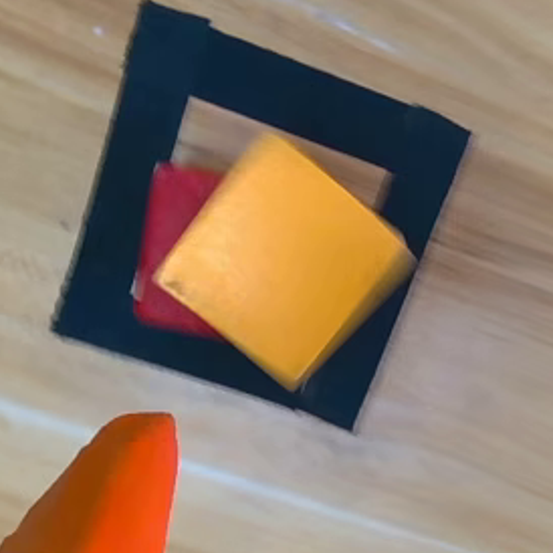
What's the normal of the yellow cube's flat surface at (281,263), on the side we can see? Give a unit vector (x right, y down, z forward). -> (-0.06, 0.14, -0.99)
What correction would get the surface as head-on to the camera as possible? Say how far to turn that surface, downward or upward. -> turn it upward by 7 deg
